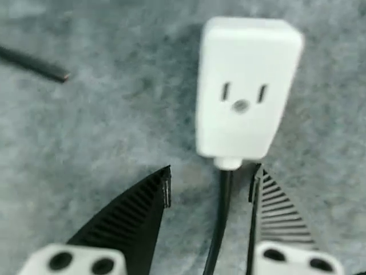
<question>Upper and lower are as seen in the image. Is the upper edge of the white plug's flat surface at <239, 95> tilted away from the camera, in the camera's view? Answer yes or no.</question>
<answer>no</answer>
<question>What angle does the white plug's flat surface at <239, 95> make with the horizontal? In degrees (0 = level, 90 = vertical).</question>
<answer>12°</answer>
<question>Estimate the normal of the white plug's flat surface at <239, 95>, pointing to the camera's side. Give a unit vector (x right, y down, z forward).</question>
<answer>(-0.13, 0.56, -0.82)</answer>
